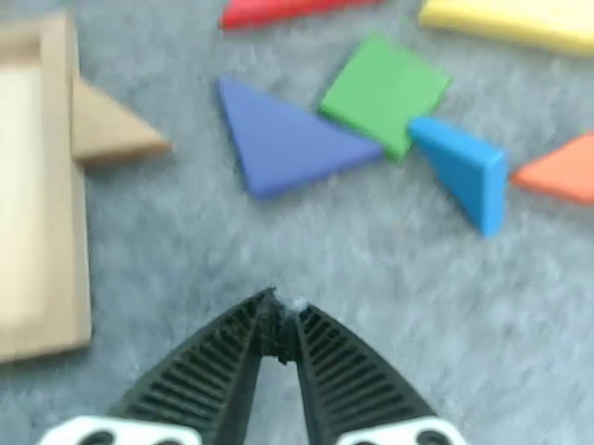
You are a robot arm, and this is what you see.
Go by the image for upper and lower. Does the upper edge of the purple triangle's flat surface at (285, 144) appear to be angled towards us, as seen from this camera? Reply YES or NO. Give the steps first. Normal (right, down, forward): [-0.05, -0.21, -0.98]
Result: NO
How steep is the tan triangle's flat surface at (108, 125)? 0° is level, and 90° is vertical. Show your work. Normal (right, down, forward): [-0.05, -0.24, -0.97]
Up: [-0.05, -0.20, -0.98]
Result: 2°
